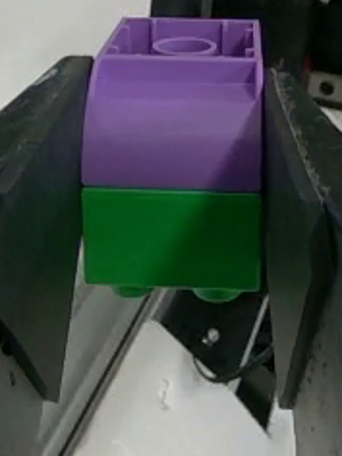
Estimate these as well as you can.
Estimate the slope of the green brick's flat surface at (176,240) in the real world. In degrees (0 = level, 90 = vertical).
71°
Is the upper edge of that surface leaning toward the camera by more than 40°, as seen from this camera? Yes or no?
no
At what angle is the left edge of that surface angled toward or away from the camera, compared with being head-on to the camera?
4° away
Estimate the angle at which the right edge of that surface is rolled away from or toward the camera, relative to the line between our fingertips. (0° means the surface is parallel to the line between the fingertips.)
2° toward
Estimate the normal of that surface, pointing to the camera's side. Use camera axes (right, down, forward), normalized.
x=-0.07, y=0.51, z=-0.85
